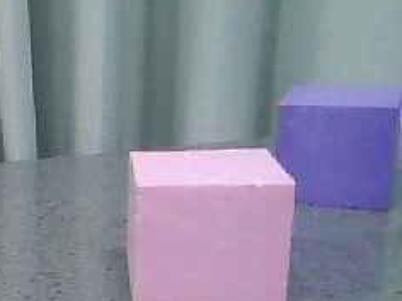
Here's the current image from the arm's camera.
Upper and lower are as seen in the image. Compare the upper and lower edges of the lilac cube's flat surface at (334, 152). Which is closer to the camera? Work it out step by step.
Normal (right, down, forward): (-0.23, 0.24, -0.94)
Result: The upper edge
